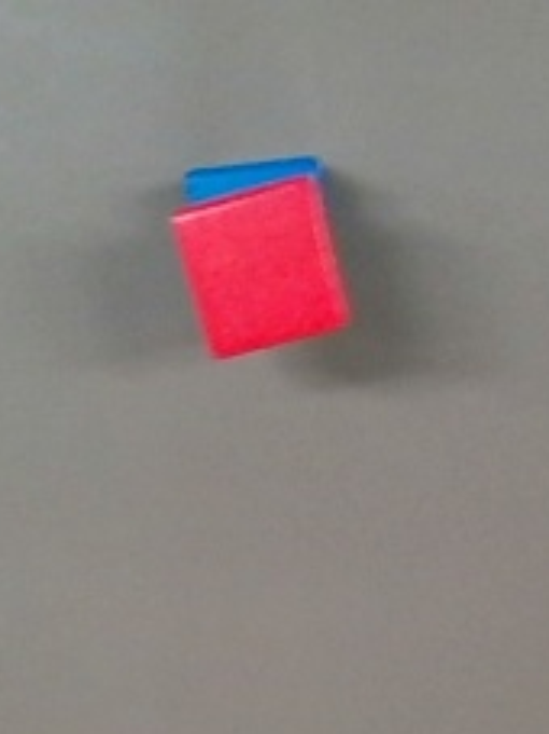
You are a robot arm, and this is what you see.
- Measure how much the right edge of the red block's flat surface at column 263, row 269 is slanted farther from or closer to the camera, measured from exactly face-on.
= Closer to the camera by 7 deg.
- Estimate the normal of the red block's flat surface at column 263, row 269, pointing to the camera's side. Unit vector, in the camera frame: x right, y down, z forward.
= x=-0.12, y=0.09, z=-0.99
